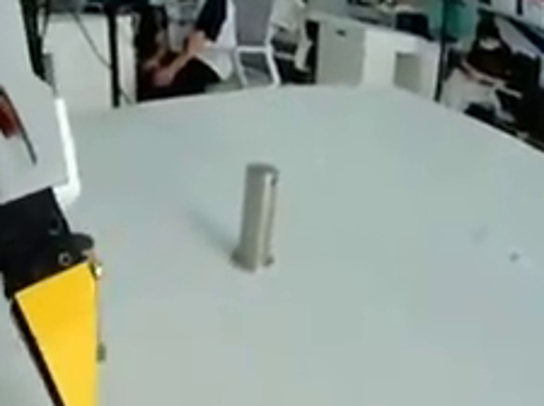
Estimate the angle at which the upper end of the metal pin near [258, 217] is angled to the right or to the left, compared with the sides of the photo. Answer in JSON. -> {"direction": "right", "degrees": 5}
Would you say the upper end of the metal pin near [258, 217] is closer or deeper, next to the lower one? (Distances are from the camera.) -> Closer
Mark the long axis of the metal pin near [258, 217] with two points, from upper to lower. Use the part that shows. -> [262, 164] and [252, 270]
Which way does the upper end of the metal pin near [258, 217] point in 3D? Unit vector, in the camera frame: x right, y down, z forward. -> [0.12, -0.91, -0.39]
